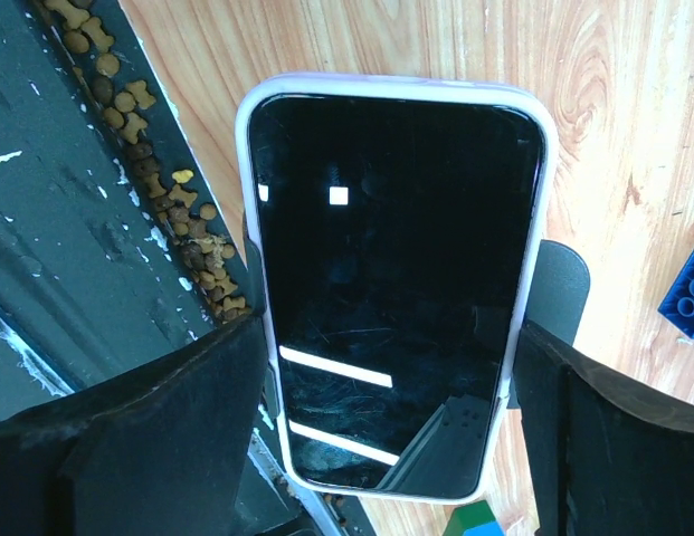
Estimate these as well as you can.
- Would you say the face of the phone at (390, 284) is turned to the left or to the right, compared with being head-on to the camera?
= to the left
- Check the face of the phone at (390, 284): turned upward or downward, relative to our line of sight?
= downward
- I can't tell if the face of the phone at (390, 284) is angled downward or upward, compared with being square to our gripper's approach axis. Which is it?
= upward
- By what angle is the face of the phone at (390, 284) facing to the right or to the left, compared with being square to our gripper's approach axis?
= 6 degrees to the left
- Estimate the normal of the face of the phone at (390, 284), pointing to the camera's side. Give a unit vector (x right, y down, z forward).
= (-0.21, 0.53, -0.82)
